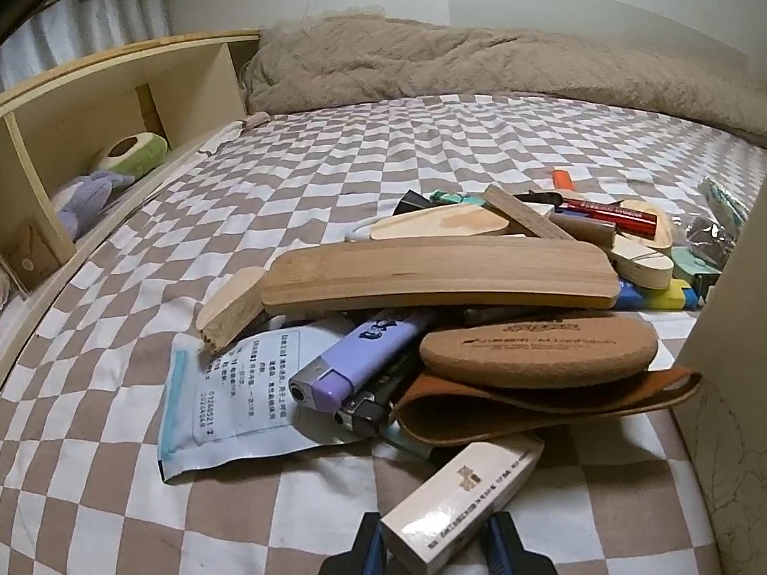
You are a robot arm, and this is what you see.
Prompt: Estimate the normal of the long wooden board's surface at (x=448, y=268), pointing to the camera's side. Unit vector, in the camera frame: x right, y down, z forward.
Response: [-0.14, -0.72, -0.68]

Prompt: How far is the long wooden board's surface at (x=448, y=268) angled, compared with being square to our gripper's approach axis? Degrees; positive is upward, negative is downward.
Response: 40

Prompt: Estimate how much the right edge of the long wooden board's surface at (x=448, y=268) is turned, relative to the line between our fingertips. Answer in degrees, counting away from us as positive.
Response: -3

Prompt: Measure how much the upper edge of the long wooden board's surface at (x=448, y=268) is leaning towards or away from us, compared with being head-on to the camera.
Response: away from us by 49°

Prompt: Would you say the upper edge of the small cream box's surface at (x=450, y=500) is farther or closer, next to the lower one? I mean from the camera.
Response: farther

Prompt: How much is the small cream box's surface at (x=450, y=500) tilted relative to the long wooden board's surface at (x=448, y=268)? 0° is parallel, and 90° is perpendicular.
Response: 15°

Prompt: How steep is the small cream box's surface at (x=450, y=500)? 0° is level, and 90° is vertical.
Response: 7°

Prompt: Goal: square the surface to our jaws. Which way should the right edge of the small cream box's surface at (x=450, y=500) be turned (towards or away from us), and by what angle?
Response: turn it towards us by 3°

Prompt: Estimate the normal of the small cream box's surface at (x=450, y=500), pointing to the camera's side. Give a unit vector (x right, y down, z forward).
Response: [-0.02, -0.86, -0.51]

